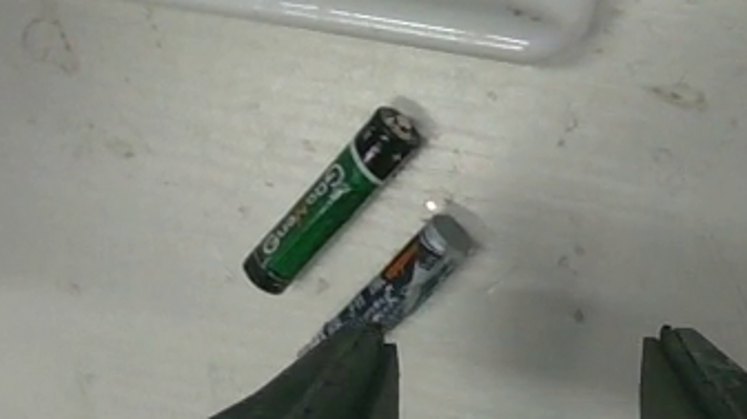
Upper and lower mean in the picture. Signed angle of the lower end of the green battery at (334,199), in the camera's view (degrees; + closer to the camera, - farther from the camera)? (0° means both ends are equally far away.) -26
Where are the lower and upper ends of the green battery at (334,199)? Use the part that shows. (255,284) and (411,116)
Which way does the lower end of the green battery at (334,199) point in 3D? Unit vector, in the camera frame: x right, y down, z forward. x=-0.62, y=0.66, z=0.42
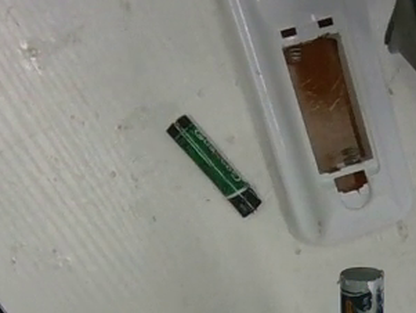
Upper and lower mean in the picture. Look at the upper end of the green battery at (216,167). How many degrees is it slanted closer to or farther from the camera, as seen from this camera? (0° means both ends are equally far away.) 5° closer to the camera
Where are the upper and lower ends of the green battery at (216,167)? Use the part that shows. (175,121) and (255,211)
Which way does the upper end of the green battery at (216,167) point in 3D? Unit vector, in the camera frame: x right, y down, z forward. x=-0.66, y=-0.75, z=-0.06
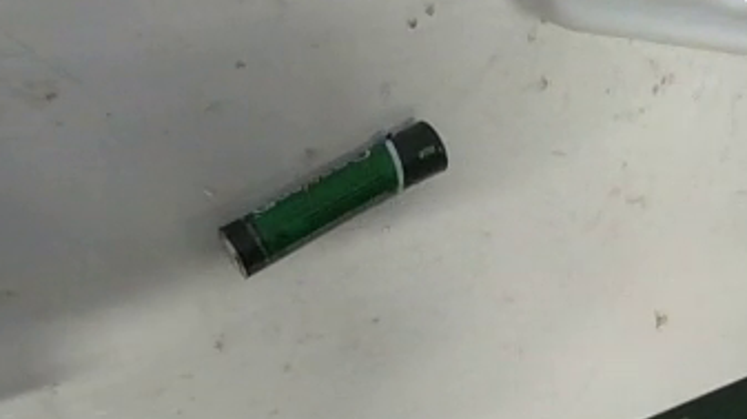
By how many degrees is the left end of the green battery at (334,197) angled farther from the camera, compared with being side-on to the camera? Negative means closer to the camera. -16
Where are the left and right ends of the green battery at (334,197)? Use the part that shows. (230,257) and (438,137)
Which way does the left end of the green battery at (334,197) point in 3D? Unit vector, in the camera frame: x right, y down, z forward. x=-0.83, y=0.48, z=-0.29
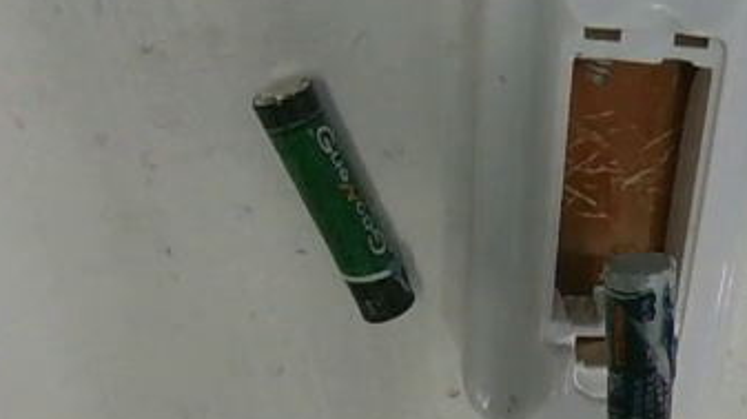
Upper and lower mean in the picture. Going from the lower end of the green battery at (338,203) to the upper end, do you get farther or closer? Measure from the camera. Closer
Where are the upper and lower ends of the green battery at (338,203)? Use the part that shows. (274,83) and (398,315)
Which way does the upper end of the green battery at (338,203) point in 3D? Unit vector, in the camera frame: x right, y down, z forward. x=-0.42, y=-0.85, z=-0.32
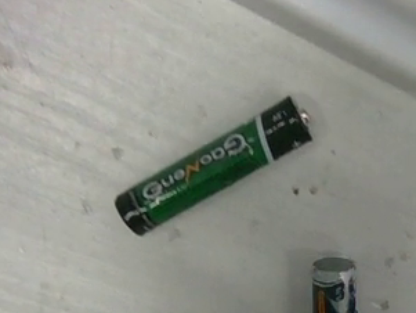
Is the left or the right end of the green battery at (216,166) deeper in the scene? The left end
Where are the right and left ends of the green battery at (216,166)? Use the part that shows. (308,116) and (122,218)
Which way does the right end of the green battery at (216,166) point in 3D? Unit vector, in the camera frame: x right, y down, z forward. x=0.85, y=-0.48, z=-0.22
